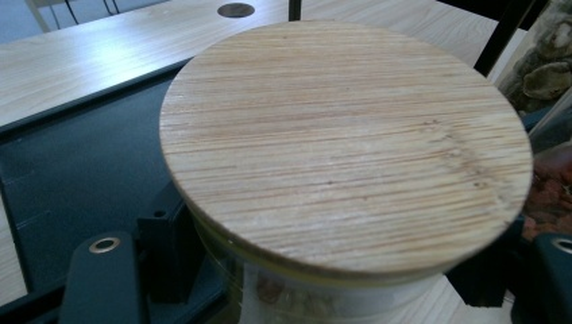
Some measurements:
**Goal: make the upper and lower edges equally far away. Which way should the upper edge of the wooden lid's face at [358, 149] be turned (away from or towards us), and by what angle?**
turn it towards us by 41°

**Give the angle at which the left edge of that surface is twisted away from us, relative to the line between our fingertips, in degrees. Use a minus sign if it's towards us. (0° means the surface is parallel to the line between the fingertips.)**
-2

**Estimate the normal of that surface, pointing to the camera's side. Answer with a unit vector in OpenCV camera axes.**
[0.04, -0.61, -0.79]

